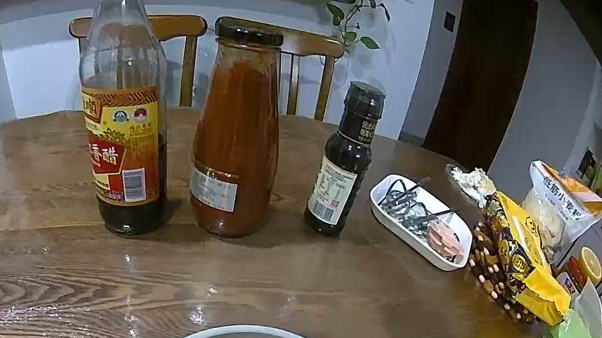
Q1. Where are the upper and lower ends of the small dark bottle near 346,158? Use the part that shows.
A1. 368,84 and 319,232

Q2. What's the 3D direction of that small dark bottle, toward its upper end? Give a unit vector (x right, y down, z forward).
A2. [0.28, -0.89, -0.37]

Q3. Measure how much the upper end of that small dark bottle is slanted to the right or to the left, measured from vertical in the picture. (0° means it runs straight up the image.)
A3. 18° to the right

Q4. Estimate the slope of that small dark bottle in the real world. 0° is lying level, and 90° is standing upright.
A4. 86°

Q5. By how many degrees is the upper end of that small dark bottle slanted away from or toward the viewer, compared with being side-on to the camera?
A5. 18° toward the viewer

